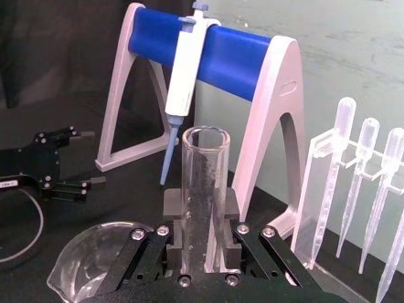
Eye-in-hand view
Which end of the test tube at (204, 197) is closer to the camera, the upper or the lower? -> upper
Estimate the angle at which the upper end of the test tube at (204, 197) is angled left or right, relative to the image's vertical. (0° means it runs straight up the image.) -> right by 1 degree
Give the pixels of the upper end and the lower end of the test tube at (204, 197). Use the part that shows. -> (205, 127) and (203, 275)
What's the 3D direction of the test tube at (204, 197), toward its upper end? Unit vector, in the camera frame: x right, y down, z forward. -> [0.02, -0.91, -0.41]
